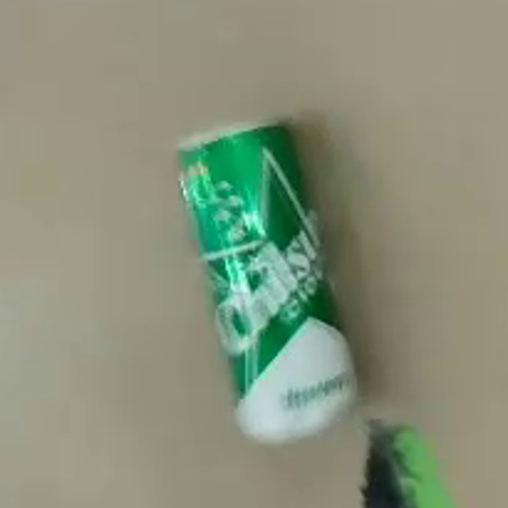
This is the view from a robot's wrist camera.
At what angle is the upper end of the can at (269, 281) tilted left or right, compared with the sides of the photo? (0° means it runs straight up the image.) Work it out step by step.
Ends: upper (227, 127); lower (309, 435)
Result: 15 degrees left
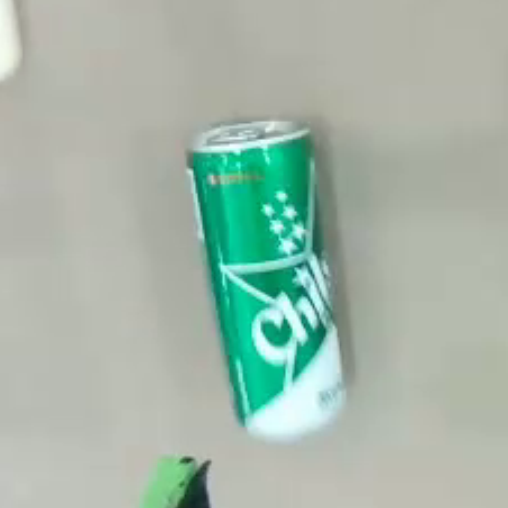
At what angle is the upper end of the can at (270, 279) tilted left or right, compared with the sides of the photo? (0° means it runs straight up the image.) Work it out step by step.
Ends: upper (247, 120); lower (297, 437)
Result: 9 degrees left
